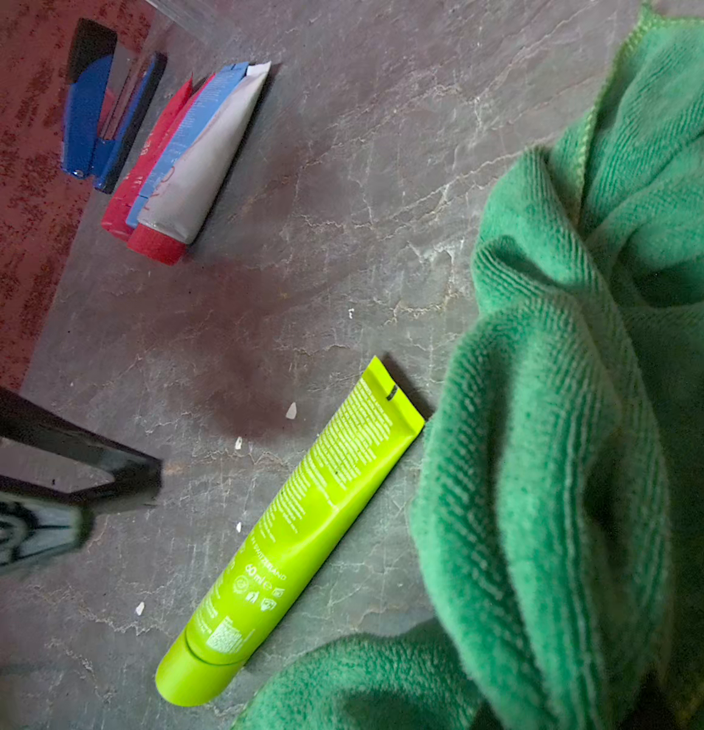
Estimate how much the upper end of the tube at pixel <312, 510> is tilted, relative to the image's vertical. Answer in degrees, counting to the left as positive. -36
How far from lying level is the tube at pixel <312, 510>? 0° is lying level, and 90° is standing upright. 6°
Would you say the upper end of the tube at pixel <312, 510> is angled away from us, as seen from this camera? nope
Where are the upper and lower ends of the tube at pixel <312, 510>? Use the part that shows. <408, 381> and <171, 703>
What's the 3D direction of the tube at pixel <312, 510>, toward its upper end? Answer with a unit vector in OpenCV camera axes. x=0.54, y=-0.78, z=-0.30
